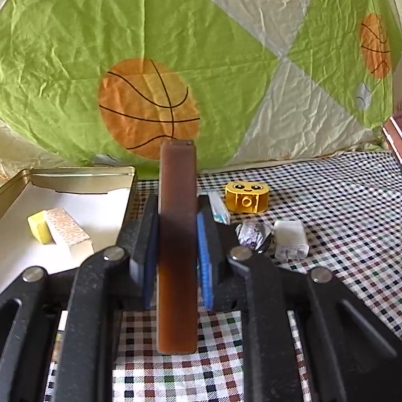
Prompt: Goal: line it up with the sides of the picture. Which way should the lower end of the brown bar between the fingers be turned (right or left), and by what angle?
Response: turn it right by 1 deg

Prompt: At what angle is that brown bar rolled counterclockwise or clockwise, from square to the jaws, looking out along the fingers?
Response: clockwise by 2 deg

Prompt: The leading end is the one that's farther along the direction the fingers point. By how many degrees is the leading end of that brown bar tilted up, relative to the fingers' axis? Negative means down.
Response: 49

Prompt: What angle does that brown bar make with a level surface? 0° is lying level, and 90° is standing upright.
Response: 48 deg

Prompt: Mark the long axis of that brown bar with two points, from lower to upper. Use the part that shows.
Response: (174,354) and (180,140)

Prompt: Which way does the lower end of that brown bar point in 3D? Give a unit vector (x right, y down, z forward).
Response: x=0.00, y=0.98, z=-0.20

